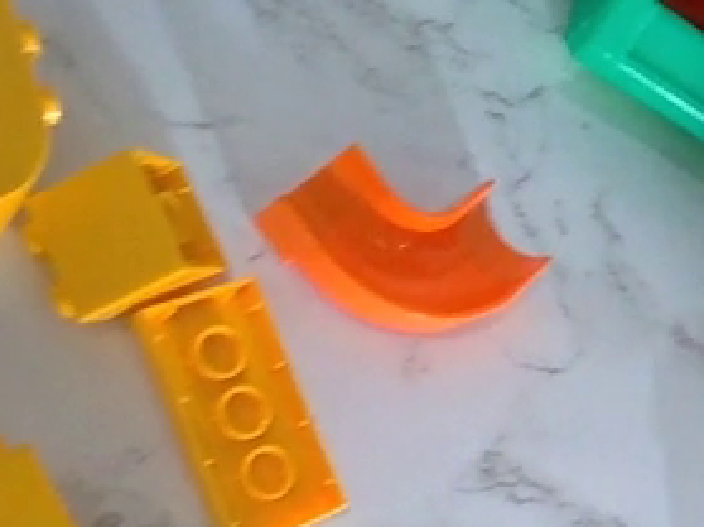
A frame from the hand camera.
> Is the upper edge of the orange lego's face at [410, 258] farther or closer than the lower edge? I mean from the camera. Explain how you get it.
Normal (right, down, forward): (0.47, -0.46, -0.75)
Result: Farther.
